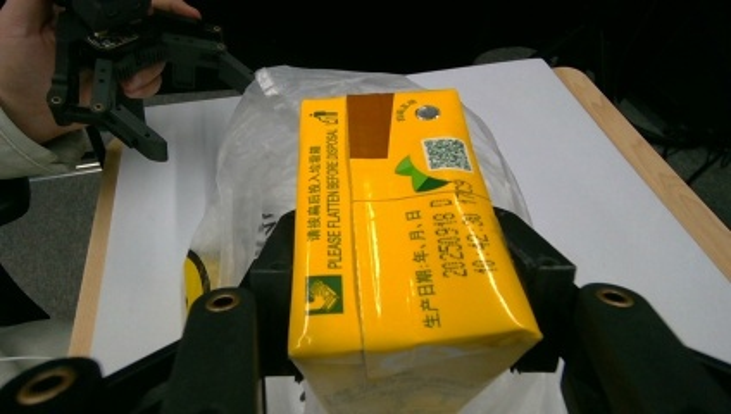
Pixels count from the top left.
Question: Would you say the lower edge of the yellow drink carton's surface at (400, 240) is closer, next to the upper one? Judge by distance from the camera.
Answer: yes

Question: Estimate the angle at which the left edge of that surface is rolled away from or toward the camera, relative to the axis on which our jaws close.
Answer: 3 degrees away

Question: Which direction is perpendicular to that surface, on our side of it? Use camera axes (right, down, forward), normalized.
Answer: [-0.04, -0.57, -0.82]

